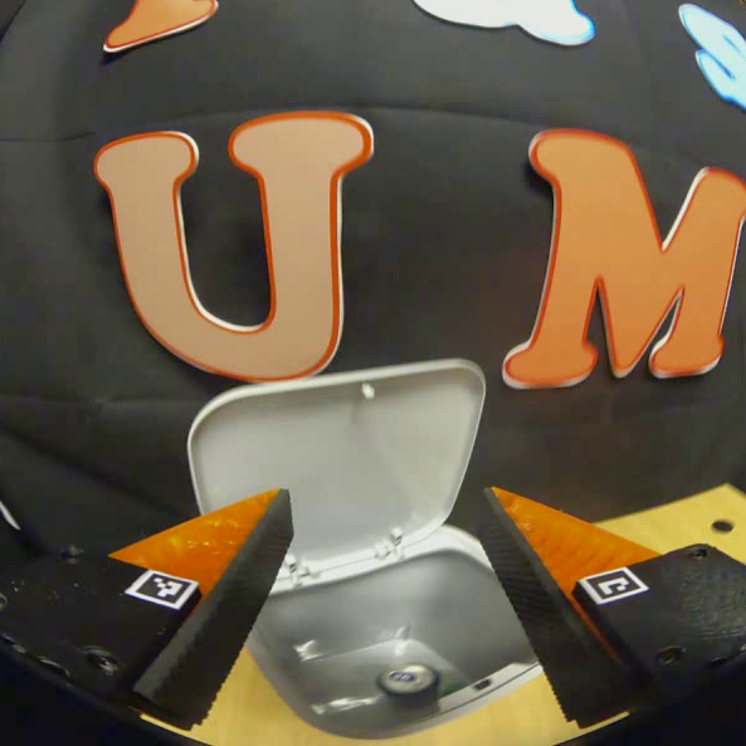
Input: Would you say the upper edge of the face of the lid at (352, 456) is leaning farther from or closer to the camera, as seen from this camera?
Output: Closer to the camera
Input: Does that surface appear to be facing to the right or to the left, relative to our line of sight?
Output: To the right
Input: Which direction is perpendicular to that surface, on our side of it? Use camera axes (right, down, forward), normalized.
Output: x=0.50, y=0.40, z=-0.77
